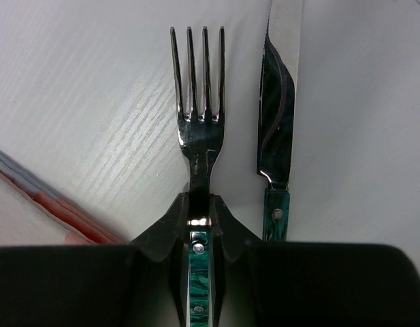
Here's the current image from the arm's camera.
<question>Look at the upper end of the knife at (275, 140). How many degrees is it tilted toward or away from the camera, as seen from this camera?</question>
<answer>toward by 13°</answer>
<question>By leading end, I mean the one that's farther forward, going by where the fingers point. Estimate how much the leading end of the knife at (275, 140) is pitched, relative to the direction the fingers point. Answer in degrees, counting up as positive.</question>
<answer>56</answer>
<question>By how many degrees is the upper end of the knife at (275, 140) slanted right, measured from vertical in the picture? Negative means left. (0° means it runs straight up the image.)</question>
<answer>-1</answer>
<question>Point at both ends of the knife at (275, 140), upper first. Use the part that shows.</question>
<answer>(273, 34) and (276, 240)</answer>
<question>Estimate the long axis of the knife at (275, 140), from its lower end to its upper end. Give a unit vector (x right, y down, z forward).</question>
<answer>x=-0.08, y=-0.96, z=-0.27</answer>
